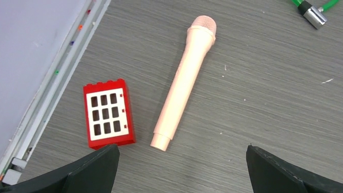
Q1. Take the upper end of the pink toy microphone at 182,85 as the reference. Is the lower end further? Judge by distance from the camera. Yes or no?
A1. no

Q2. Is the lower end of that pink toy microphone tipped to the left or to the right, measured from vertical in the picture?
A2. left

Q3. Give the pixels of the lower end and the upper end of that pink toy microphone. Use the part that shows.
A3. 157,148 and 209,17

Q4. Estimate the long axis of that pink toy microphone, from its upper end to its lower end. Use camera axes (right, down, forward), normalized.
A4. [-0.36, 0.89, -0.26]

